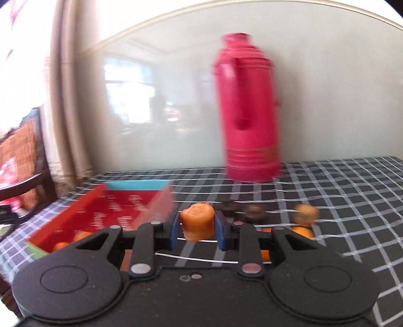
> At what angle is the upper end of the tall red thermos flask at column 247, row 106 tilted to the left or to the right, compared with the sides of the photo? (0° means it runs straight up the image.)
Left by 6°.
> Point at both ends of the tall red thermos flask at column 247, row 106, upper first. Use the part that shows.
column 236, row 32 and column 252, row 182
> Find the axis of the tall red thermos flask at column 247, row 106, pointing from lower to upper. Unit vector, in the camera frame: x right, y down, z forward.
[-0.13, -0.94, -0.32]
